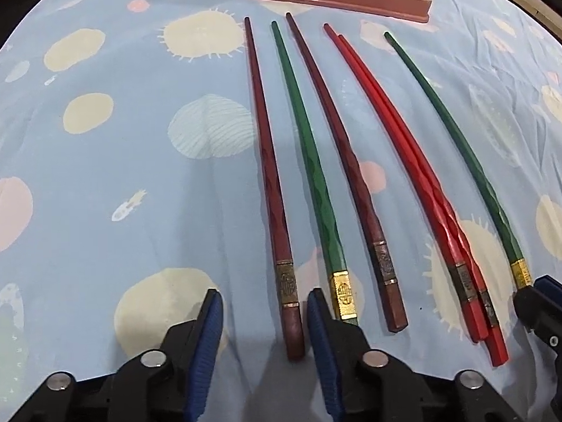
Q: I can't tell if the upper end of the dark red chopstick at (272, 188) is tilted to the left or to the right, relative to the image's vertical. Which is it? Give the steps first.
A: Ends: upper (246, 17); lower (296, 360)
Result: To the left.
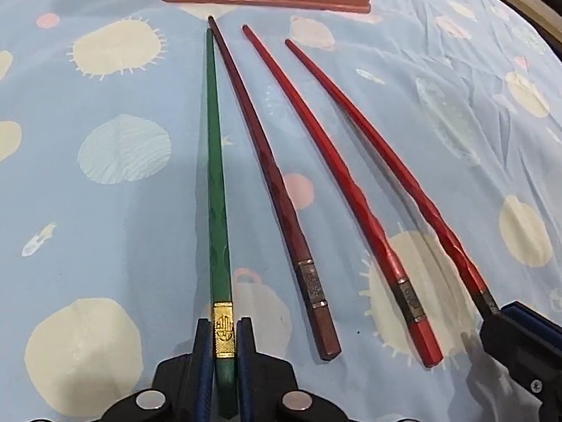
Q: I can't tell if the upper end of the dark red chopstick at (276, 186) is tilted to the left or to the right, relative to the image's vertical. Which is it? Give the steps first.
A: Ends: upper (209, 17); lower (332, 359)
Result: To the left.
